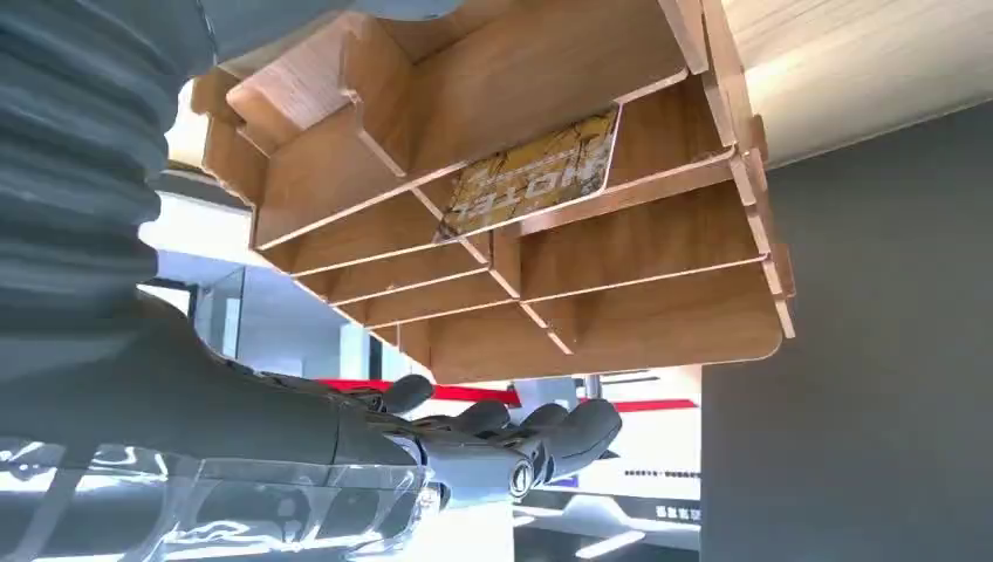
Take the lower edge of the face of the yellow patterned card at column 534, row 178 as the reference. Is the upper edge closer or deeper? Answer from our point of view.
deeper
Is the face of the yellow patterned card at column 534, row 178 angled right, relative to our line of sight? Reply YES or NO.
NO
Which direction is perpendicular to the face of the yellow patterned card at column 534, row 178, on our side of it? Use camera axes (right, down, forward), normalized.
[-0.53, -0.65, -0.55]
